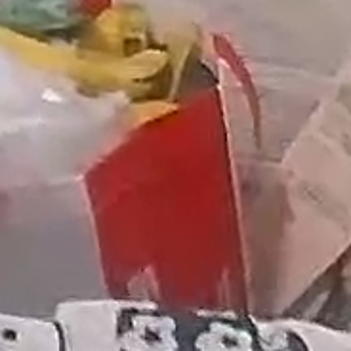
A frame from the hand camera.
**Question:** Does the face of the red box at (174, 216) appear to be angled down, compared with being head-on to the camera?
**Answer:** yep

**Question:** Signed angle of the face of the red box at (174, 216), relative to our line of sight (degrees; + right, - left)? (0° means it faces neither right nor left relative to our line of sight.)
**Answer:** 53

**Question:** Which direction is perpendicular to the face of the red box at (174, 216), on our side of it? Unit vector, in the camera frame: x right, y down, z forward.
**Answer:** [0.78, 0.22, -0.59]

